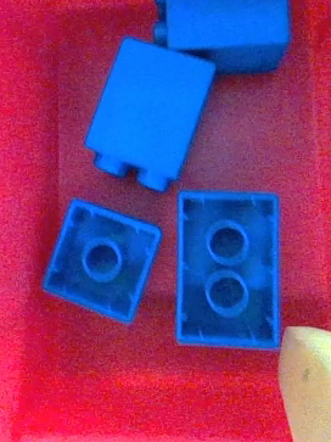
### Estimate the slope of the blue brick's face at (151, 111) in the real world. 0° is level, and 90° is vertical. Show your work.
Normal (right, down, forward): x=-0.06, y=0.02, z=-1.00
Up: x=-0.06, y=-0.01, z=-1.00
Result: 1°

